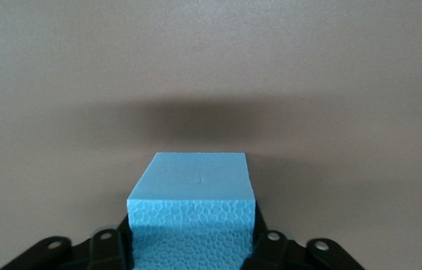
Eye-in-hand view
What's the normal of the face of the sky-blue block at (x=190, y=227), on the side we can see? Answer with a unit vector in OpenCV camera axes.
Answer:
[-0.02, 0.26, -0.96]
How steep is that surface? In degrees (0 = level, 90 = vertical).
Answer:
3 degrees
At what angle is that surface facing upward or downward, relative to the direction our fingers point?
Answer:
6 degrees down
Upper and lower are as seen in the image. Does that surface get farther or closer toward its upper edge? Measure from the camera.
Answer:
closer
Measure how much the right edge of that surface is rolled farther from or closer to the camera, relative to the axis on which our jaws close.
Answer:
1 degree closer
